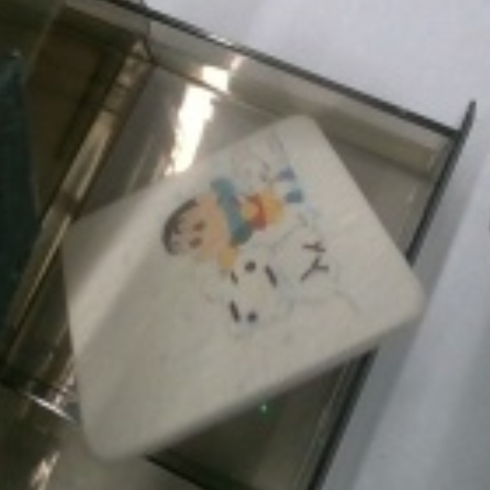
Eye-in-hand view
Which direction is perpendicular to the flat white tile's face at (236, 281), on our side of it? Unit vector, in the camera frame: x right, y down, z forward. [-0.30, -0.39, -0.87]
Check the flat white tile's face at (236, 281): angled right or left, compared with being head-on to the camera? left
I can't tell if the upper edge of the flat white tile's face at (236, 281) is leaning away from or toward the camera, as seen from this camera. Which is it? away
